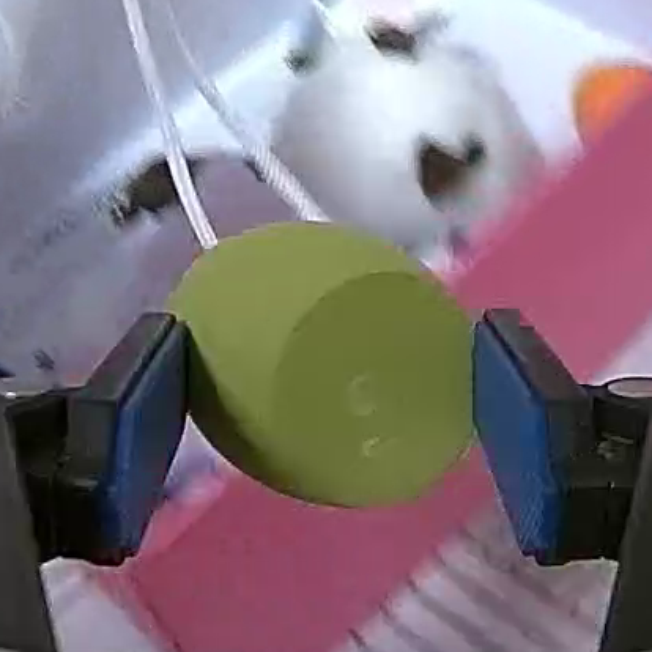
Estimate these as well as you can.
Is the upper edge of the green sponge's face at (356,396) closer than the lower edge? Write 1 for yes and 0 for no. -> 1
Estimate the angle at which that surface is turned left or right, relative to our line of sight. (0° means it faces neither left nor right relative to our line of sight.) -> Right by 23°
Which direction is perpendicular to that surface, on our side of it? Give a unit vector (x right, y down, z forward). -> x=0.35, y=0.18, z=-0.92
